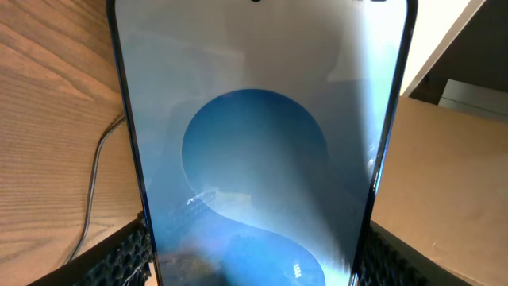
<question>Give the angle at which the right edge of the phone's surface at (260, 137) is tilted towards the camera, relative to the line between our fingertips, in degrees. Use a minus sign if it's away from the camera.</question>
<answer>2</answer>
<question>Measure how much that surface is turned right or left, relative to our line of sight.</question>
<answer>Left by 1 deg</answer>
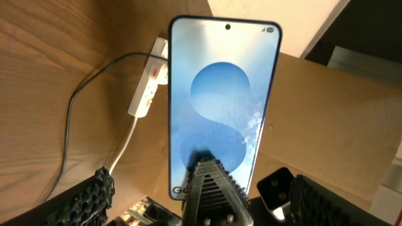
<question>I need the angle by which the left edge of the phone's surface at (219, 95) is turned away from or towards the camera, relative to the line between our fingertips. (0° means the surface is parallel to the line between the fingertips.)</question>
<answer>Towards the camera by 5 deg</answer>
